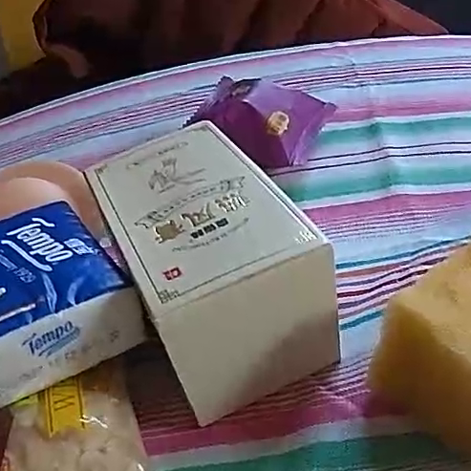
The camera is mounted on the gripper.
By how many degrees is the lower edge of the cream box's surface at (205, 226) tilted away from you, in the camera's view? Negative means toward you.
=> -53
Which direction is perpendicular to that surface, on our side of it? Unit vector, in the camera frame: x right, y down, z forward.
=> (-0.20, -0.77, -0.60)
